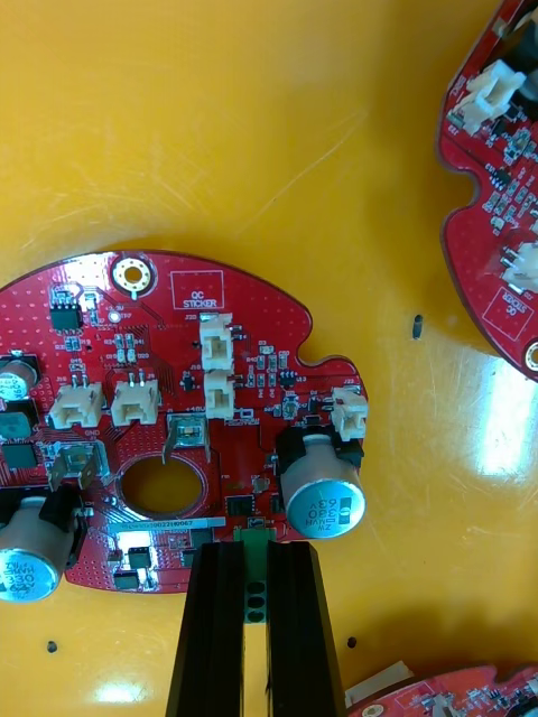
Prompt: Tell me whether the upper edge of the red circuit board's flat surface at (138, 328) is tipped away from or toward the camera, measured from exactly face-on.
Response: Toward the camera

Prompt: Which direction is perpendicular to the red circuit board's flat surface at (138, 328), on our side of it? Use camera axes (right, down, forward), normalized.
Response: [0.08, 0.44, -0.89]

